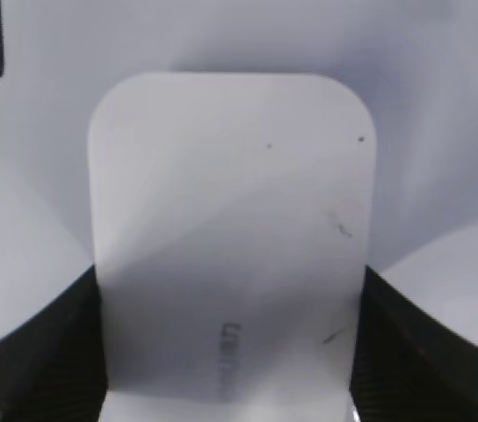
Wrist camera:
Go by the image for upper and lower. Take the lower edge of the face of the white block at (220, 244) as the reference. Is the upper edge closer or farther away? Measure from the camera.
Closer.
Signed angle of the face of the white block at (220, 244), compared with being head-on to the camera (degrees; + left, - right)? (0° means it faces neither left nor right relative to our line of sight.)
3
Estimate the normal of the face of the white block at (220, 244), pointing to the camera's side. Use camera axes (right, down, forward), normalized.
x=-0.02, y=0.20, z=-0.98
